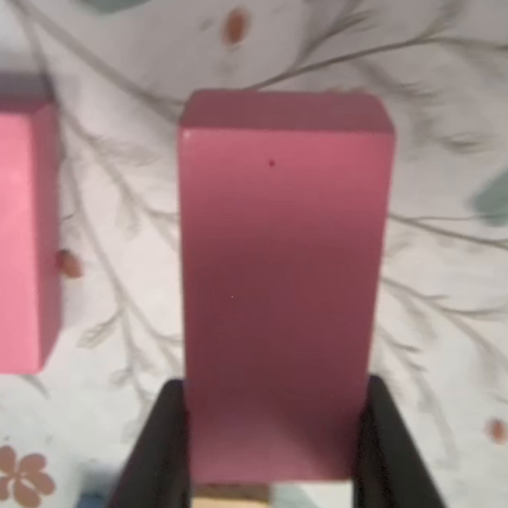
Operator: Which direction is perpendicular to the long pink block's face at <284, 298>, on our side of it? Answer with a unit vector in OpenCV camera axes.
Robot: x=-0.03, y=0.50, z=-0.87
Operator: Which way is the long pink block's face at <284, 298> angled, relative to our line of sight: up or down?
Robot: Down
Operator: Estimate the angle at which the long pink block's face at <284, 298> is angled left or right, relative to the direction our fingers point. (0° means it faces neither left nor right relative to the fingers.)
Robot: 0°
